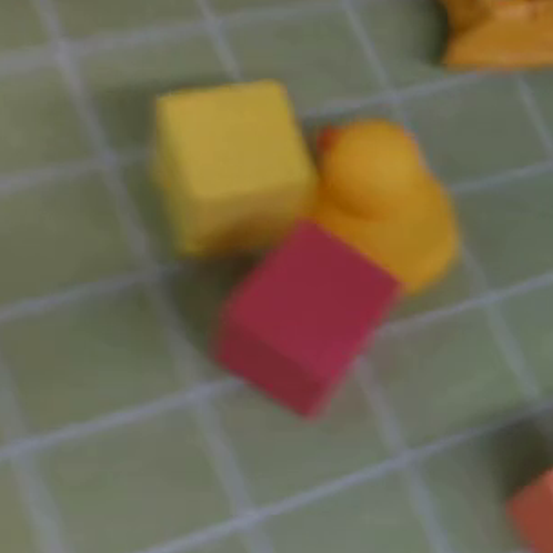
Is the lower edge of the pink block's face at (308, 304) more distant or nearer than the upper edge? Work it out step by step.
Normal (right, down, forward): x=0.15, y=-0.43, z=-0.89
Result: Nearer.
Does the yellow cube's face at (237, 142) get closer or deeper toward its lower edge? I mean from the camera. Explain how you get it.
Normal (right, down, forward): x=0.13, y=-0.46, z=-0.88
Result: Closer.
